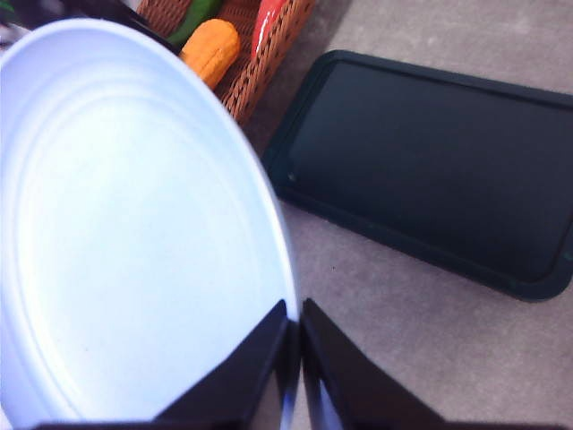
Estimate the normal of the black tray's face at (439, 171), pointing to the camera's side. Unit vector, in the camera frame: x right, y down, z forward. x=-0.36, y=-0.34, z=-0.87
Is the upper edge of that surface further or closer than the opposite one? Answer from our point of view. further
